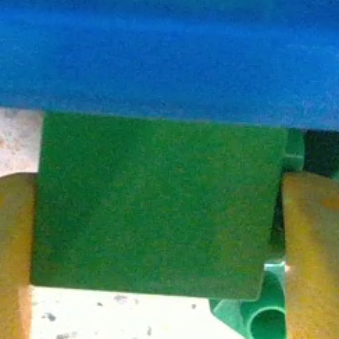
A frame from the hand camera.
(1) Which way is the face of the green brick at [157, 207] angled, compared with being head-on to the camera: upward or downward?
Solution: Downward
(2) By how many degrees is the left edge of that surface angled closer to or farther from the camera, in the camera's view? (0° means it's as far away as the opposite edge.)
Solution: 1° closer to the camera
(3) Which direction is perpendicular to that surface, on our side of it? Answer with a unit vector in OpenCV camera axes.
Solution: (0.04, 0.43, -0.90)
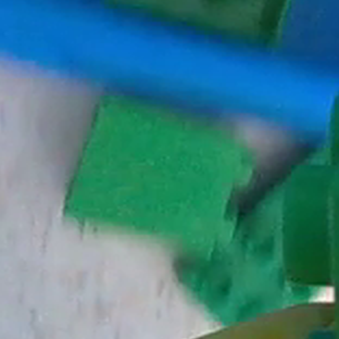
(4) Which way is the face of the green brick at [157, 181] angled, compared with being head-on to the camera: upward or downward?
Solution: Downward
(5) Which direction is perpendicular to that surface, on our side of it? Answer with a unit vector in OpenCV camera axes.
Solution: (0.07, 0.13, -0.99)
